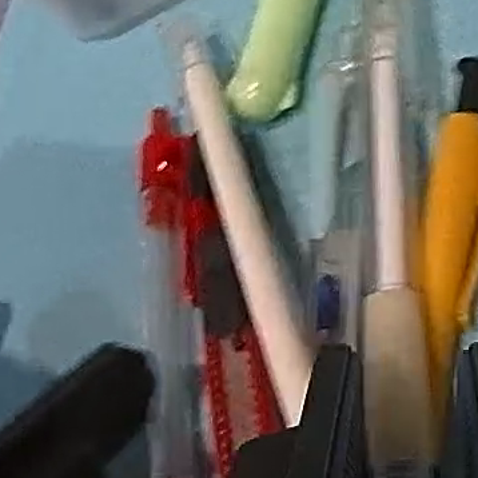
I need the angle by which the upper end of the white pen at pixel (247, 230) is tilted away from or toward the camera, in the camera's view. 36 deg away from the camera
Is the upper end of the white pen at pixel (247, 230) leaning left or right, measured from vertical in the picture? left
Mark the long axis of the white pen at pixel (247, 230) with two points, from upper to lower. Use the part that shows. (188, 41) and (313, 416)
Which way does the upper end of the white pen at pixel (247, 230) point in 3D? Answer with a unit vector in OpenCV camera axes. x=-0.26, y=-0.79, z=0.55
